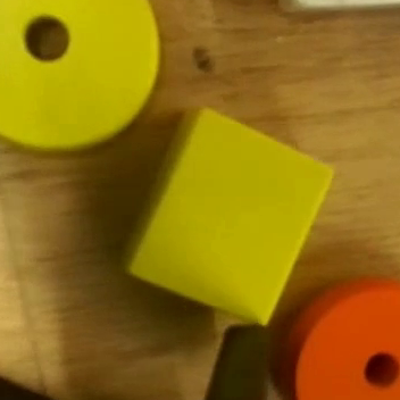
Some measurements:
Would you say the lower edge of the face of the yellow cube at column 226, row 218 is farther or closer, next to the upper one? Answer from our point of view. farther
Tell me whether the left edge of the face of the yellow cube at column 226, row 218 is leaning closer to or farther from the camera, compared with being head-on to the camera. closer to the camera
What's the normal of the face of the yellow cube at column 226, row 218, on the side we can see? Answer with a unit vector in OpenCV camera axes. [0.16, 0.17, -0.97]
